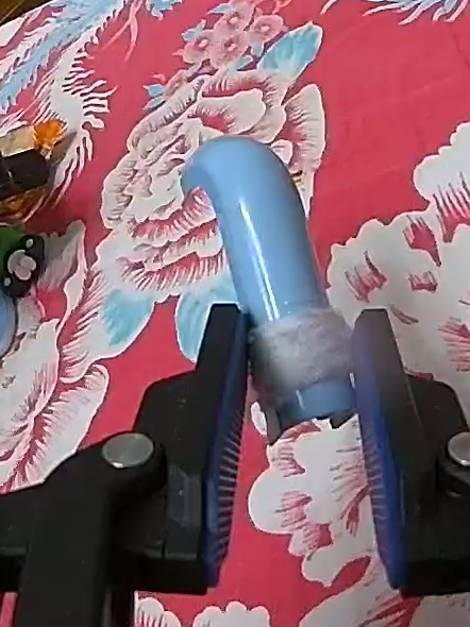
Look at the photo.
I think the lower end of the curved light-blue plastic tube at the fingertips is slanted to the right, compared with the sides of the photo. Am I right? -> Yes
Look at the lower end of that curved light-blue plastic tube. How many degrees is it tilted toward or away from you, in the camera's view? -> 23 degrees toward
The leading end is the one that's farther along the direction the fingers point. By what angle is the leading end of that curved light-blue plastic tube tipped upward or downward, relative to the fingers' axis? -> 42 degrees up
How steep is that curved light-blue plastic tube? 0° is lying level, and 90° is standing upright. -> 15 degrees
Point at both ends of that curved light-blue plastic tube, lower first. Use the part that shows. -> (324, 428) and (229, 133)
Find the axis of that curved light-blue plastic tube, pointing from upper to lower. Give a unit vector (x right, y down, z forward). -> (0.25, 0.90, -0.34)
